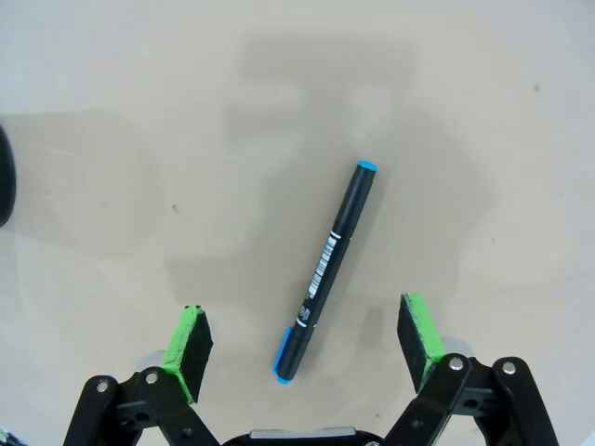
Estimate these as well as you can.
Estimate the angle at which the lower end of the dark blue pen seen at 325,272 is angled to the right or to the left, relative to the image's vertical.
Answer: Left by 22 degrees
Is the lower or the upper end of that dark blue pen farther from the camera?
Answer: Lower
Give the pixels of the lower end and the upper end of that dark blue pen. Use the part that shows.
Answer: 279,382 and 368,162
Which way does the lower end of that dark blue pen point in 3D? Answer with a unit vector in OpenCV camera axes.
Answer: x=-0.31, y=0.90, z=0.30
